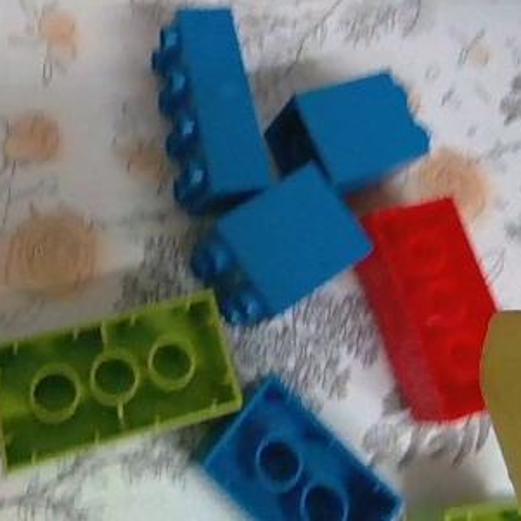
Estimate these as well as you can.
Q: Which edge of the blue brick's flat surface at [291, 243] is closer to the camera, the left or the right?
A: The left edge
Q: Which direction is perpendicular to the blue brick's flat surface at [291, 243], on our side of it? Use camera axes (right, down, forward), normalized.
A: (0.31, -0.21, -0.93)
